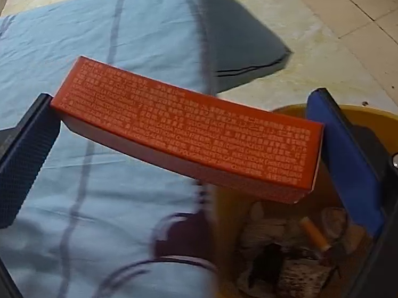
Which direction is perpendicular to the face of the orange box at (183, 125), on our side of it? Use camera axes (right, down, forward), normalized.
[0.01, -0.33, -0.94]
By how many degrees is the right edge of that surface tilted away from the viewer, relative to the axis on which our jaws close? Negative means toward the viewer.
-2
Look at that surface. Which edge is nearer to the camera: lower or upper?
the lower edge
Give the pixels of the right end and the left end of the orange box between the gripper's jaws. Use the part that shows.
(318, 171) and (59, 81)
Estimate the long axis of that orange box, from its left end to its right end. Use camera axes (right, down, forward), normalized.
[0.94, 0.34, -0.10]
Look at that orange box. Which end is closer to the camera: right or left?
the right end
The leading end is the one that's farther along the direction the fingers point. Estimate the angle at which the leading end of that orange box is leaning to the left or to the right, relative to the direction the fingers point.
70° to the left
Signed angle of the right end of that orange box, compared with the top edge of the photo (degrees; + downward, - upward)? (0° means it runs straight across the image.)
19
